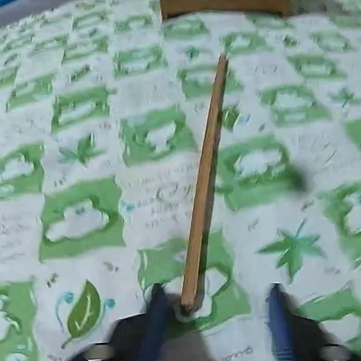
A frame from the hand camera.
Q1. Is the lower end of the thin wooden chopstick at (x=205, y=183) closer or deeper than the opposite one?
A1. closer

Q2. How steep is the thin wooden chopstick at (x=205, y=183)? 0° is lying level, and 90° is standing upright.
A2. 1°

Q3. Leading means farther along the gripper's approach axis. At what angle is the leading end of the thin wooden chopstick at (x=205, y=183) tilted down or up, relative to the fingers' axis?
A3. 40° up

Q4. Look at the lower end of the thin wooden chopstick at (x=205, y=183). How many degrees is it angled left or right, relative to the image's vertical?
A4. 8° left

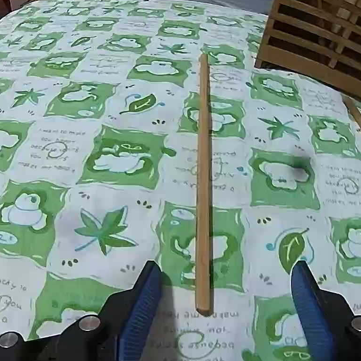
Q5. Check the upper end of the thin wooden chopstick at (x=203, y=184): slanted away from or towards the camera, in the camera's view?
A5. away from the camera

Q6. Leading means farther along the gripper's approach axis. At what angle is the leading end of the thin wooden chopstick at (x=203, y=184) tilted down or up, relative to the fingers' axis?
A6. 40° up

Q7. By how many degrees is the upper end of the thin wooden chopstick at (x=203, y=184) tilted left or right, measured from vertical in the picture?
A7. 0°

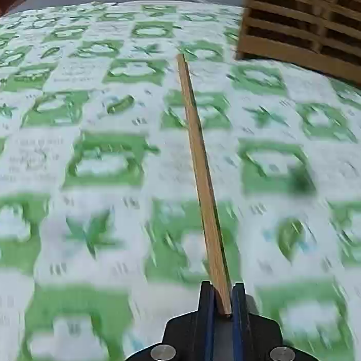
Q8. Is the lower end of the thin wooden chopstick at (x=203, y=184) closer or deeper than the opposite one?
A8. closer

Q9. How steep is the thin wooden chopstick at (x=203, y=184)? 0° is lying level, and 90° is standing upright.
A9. 0°

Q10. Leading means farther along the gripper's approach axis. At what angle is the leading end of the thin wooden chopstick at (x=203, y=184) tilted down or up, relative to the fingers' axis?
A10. 41° up

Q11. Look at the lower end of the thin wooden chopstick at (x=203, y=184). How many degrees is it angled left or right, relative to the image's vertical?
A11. 10° right

